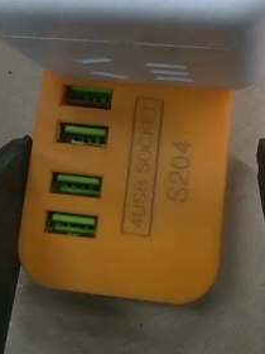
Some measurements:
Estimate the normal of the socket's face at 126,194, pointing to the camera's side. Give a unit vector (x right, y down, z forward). x=-0.11, y=0.03, z=-0.99
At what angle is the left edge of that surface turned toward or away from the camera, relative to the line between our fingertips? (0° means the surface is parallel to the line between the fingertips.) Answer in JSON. {"direction": "away", "degrees": 4}
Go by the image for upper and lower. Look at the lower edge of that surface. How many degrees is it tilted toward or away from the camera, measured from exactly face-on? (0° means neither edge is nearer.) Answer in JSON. {"direction": "away", "degrees": 3}
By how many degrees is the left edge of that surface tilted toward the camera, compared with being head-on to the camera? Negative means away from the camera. -7
